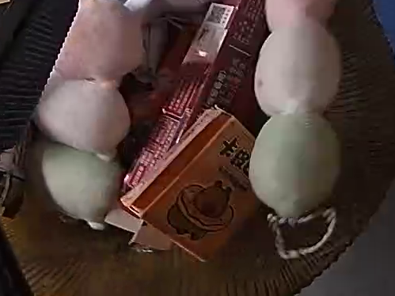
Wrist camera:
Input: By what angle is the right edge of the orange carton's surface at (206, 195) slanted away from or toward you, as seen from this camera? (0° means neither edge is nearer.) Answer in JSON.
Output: {"direction": "away", "degrees": 24}
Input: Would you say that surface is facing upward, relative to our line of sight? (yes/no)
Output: no
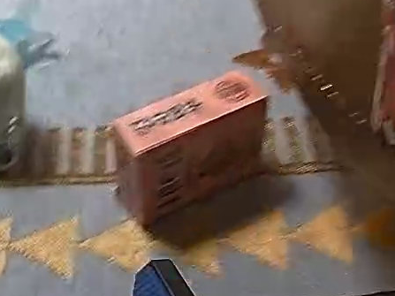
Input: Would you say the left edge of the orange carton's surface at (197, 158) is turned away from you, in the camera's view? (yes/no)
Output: no
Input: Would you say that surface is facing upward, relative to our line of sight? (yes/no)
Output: no
